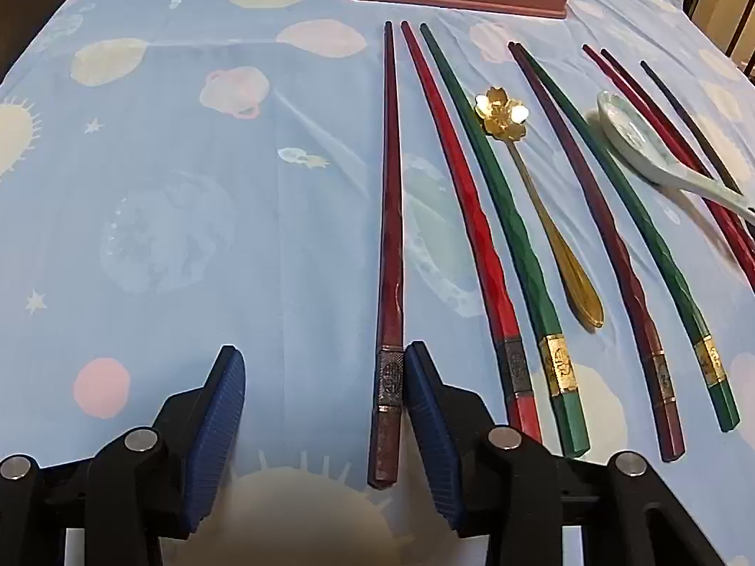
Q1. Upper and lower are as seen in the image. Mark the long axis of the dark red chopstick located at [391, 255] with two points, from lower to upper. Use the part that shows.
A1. [381, 488] and [387, 21]

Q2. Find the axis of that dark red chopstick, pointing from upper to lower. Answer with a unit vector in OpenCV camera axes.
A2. x=-0.03, y=0.86, z=-0.51

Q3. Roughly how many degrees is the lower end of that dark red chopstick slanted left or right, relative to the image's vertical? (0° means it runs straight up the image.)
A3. Left by 1°.

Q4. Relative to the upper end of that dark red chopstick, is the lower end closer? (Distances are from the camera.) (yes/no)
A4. Yes.

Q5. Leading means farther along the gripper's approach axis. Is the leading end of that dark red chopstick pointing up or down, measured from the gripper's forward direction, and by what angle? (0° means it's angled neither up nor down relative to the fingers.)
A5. Up by 39°.

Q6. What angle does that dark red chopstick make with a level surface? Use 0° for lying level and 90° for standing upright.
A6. 1°.

